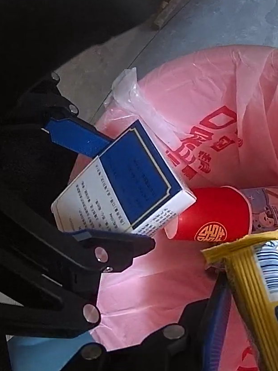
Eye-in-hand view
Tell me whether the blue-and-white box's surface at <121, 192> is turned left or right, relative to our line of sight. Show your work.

Normal (right, down, forward): x=-0.52, y=-0.31, z=-0.80
Result: Left

